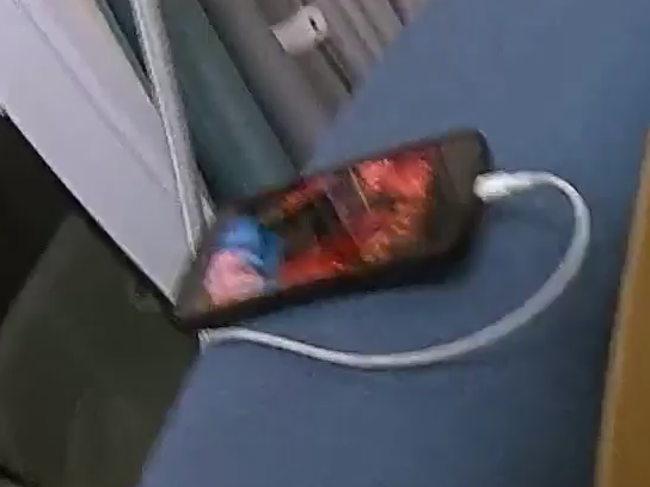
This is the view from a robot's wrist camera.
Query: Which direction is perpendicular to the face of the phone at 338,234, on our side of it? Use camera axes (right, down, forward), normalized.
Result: [-0.52, -0.65, -0.55]
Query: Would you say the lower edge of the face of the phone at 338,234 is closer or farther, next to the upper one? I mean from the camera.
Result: closer
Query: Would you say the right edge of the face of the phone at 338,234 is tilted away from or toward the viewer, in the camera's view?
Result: toward the viewer
